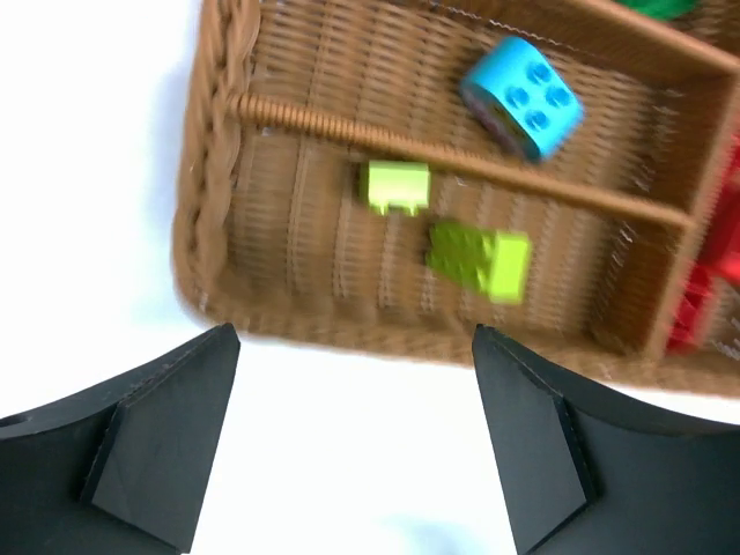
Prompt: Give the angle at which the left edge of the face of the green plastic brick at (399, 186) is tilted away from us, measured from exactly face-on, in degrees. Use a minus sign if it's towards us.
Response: -12

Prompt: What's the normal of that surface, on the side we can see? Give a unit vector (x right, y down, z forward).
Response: x=0.15, y=0.25, z=-0.96

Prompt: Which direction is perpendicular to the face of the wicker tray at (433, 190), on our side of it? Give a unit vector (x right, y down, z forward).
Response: x=0.20, y=0.21, z=-0.96

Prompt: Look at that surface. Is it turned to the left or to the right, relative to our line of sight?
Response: Right.

